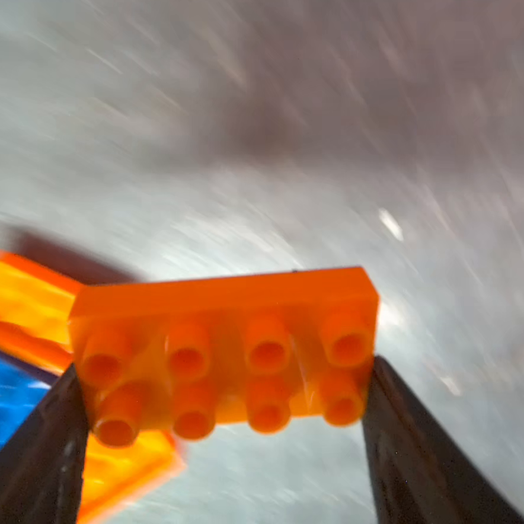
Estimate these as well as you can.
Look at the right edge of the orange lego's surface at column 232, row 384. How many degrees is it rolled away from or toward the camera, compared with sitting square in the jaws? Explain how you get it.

Normal (right, down, forward): x=0.14, y=0.49, z=-0.86
Line between the fingertips: x=0.99, y=-0.02, z=0.11
Result: 2° away from the camera

